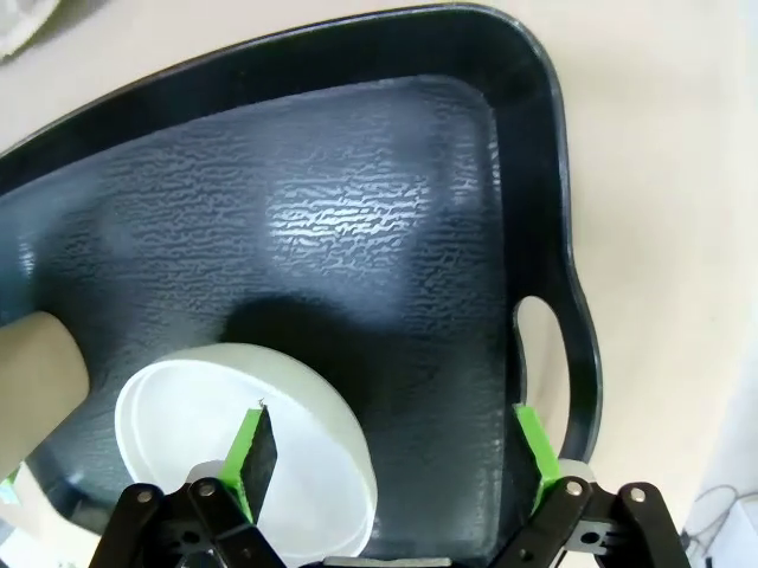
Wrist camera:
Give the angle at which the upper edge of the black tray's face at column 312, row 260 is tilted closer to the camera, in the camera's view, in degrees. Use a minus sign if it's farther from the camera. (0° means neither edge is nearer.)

16

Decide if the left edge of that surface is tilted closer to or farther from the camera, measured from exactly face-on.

Farther from the camera.

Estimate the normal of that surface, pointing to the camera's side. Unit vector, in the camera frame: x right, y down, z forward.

(-0.17, 0.31, -0.93)

